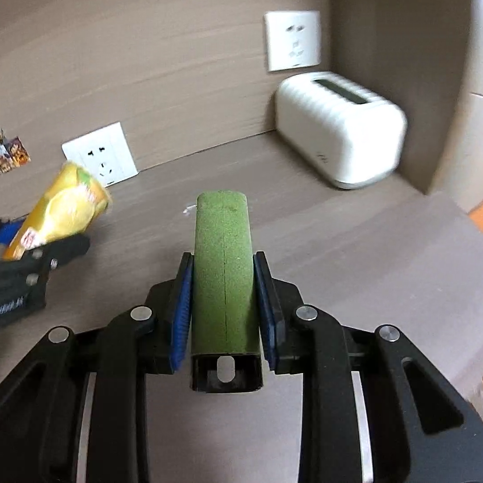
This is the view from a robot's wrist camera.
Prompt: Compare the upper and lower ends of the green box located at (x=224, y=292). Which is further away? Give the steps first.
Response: Ends: upper (x=225, y=190); lower (x=223, y=393)
Axis, lower to upper (right, down, forward): x=-0.03, y=-0.85, z=0.53
Result: upper

